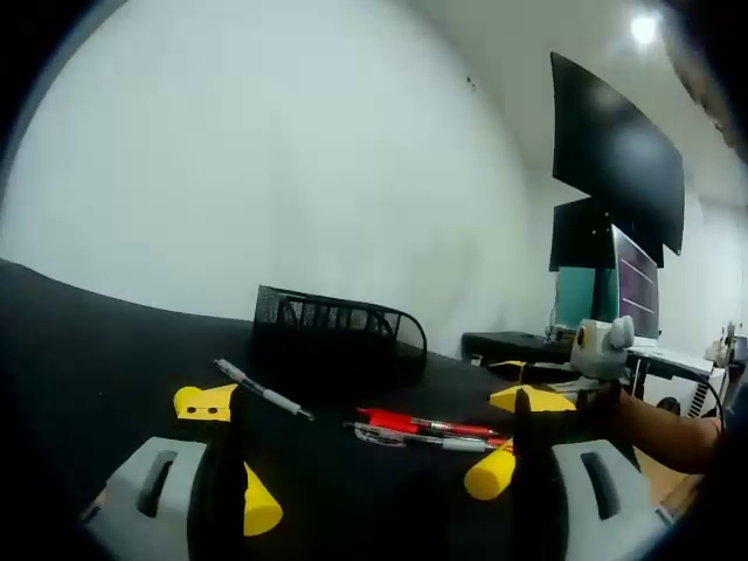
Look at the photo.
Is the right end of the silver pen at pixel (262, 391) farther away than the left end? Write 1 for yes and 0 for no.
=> 0
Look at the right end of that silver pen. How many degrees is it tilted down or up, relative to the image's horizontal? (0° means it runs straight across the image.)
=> down by 30 deg
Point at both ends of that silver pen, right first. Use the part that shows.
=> (314, 418) and (214, 360)
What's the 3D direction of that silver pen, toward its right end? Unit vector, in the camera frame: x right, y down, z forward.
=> [0.92, 0.17, -0.34]
